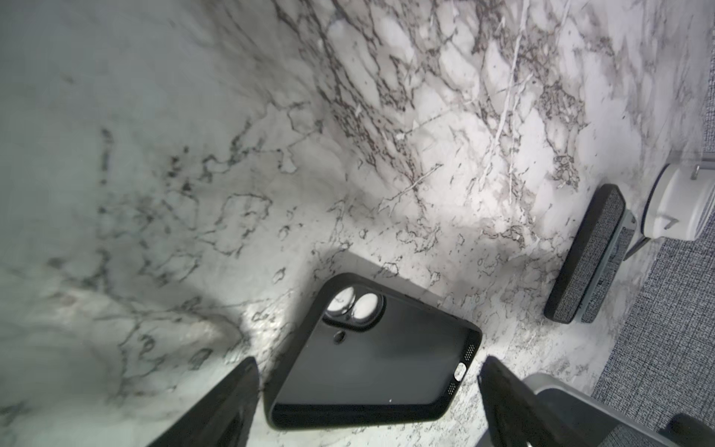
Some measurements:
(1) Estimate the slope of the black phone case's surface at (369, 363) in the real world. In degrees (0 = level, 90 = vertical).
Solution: 1°.
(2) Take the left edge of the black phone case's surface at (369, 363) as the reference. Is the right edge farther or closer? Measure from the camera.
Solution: Farther.
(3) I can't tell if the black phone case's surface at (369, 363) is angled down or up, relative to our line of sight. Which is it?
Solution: Down.
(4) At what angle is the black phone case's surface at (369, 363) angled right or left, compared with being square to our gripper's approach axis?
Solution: Right by 30°.
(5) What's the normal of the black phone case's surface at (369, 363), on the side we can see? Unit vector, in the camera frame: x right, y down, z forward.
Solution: x=0.48, y=0.25, z=-0.84
